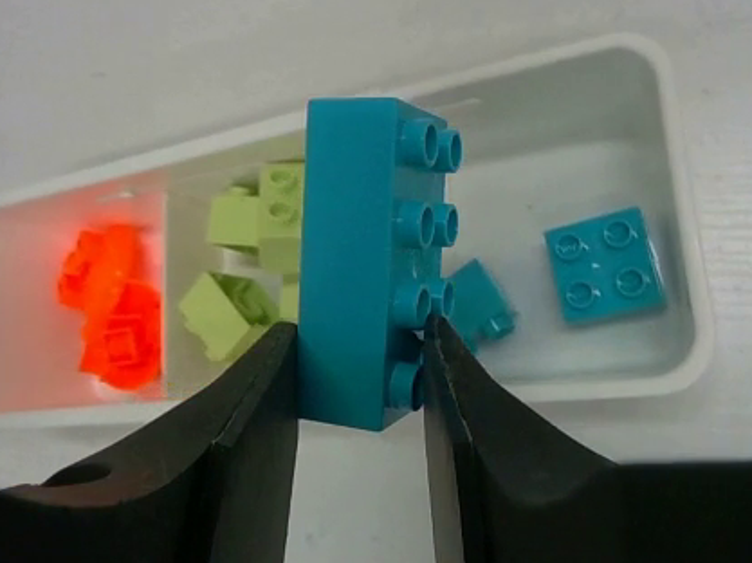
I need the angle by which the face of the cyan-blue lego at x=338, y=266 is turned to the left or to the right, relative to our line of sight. Left by 23°
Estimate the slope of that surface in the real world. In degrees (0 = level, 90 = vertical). 11°
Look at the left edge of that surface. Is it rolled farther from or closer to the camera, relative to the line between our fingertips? Farther
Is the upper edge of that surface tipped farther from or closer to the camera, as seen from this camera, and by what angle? Closer by 1°
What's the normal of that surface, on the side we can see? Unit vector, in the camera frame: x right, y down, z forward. [-0.34, 0.03, -0.94]
